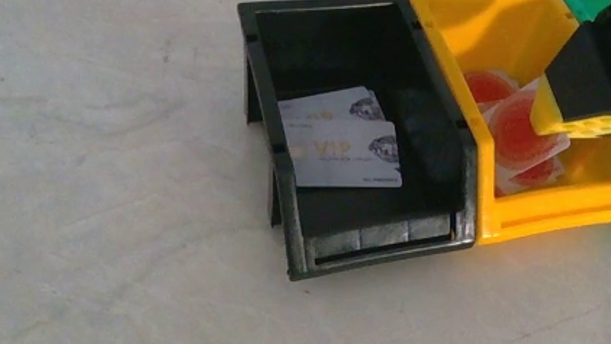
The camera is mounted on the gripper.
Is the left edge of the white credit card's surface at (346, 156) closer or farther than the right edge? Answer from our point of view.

Closer.

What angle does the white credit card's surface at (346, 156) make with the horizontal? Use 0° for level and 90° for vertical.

7°.

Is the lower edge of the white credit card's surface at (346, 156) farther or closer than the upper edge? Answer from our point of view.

Closer.

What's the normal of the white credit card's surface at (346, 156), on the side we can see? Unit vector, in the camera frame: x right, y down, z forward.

(0.12, -0.50, -0.86)

